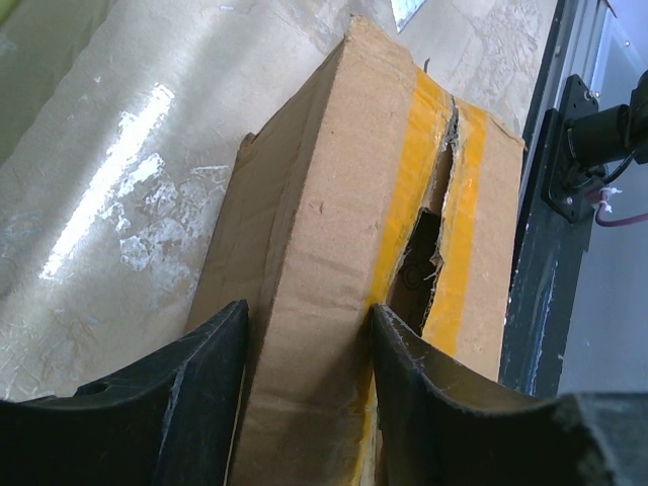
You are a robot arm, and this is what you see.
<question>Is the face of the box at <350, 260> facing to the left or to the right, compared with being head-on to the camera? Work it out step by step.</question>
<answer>Normal (right, down, forward): (0.51, -0.13, -0.85)
Result: Right.</answer>
